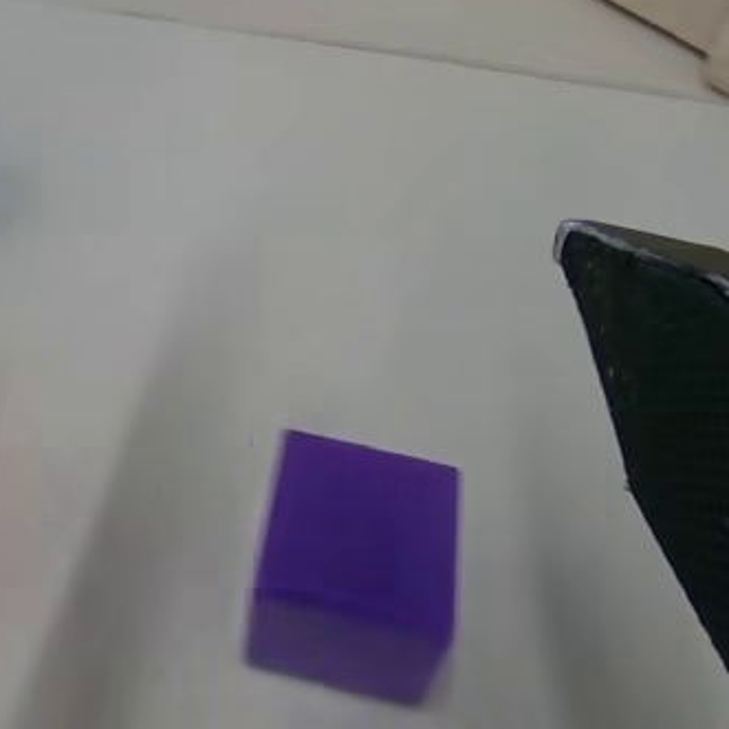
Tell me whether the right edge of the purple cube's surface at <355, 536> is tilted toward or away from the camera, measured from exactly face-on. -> Away from the camera.
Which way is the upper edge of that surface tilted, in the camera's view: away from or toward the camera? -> Away from the camera.
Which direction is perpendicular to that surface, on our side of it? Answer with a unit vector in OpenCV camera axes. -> (0.14, -0.56, -0.82)
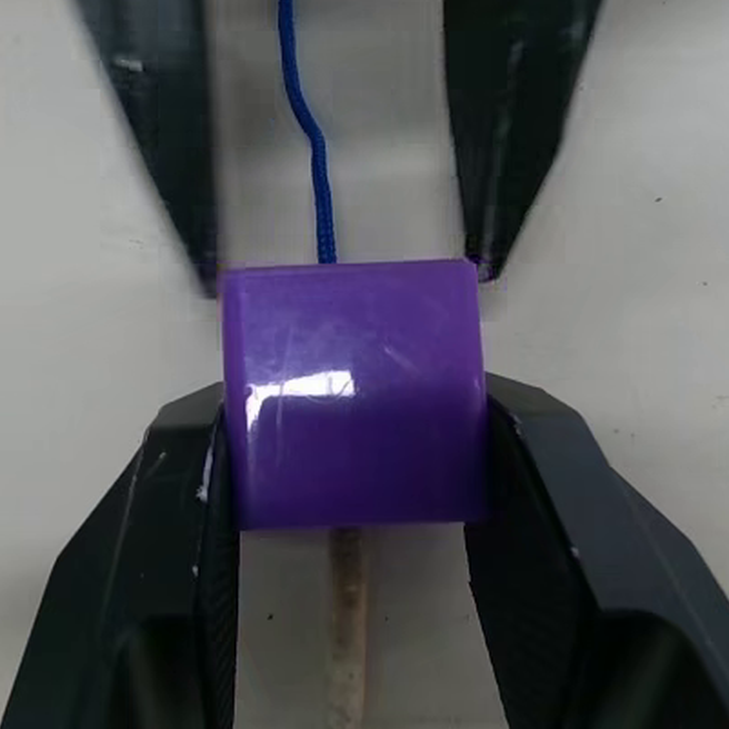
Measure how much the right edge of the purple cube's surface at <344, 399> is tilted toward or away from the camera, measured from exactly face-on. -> Away from the camera by 2 degrees.
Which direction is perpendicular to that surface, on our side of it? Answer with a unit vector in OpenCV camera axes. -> (0.06, -0.17, -0.98)
